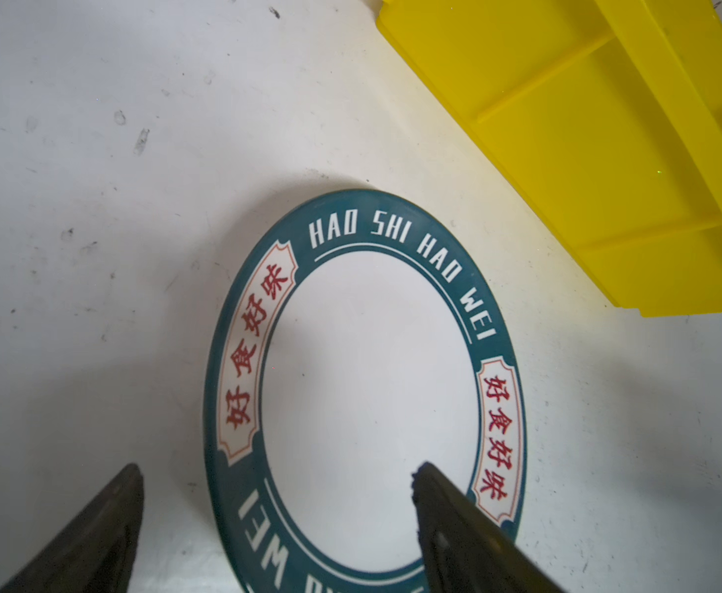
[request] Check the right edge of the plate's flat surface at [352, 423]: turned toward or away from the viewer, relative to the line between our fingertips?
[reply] Away from the viewer
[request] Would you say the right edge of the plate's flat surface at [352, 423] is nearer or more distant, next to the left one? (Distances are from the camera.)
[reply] More distant
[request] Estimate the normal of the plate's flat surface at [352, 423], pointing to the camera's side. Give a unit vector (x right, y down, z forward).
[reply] (0.66, -0.17, -0.73)
